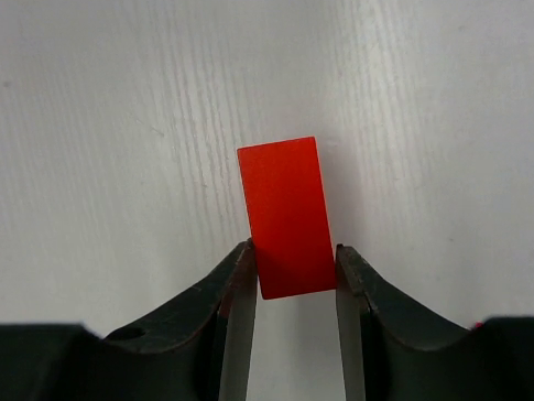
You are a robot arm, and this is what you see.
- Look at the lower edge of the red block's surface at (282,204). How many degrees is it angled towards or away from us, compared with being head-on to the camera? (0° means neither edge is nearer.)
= away by 6 degrees
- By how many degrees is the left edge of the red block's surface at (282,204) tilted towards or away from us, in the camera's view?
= away by 3 degrees
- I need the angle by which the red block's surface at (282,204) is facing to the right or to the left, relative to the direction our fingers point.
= left by 1 degree
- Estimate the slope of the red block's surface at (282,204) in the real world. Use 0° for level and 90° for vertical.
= 2 degrees
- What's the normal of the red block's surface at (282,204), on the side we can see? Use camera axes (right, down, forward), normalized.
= [-0.09, 0.09, -0.99]
